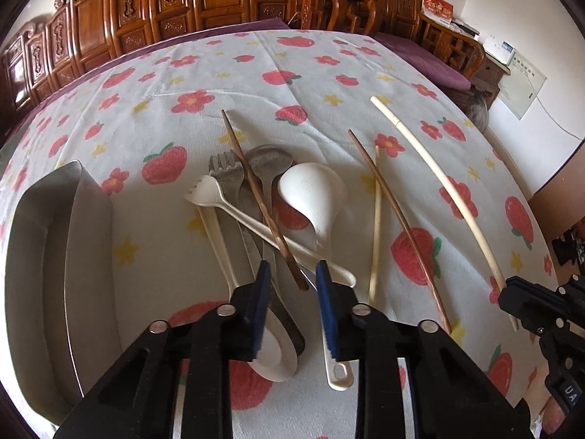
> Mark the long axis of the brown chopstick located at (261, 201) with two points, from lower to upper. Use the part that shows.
(305, 291) and (221, 110)
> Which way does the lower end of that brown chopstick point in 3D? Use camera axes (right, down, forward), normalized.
x=0.42, y=0.79, z=-0.45
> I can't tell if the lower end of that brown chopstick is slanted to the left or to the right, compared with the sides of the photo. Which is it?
right
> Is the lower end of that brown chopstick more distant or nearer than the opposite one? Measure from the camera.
nearer
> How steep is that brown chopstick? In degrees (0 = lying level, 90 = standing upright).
4°
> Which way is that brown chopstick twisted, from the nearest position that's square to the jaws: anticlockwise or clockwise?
anticlockwise
